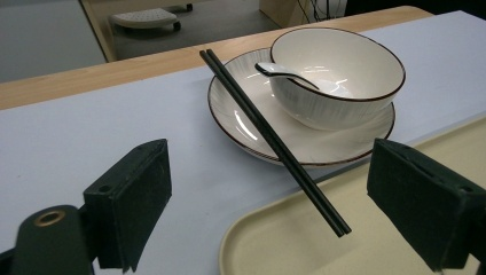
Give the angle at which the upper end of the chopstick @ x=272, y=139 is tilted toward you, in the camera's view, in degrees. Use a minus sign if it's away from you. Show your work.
Ends: upper x=203, y=49; lower x=346, y=235
Axis, lower to upper (right, down, forward): [-0.47, -0.69, 0.56]
Result: -37
